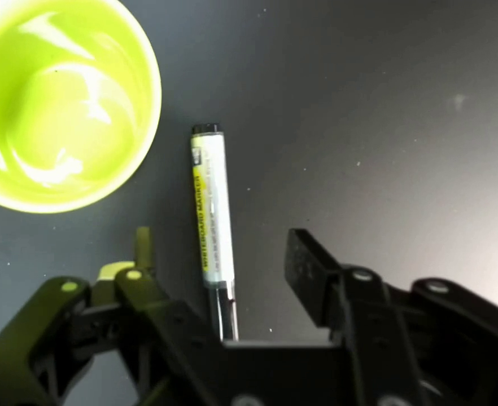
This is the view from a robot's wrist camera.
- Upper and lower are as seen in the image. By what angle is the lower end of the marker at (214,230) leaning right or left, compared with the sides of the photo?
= 6° right.
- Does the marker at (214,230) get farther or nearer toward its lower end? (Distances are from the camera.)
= Farther.
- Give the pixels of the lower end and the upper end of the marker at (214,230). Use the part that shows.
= (225,340) and (204,124)
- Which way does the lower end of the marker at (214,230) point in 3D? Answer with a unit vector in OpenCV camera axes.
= x=0.08, y=0.98, z=0.15
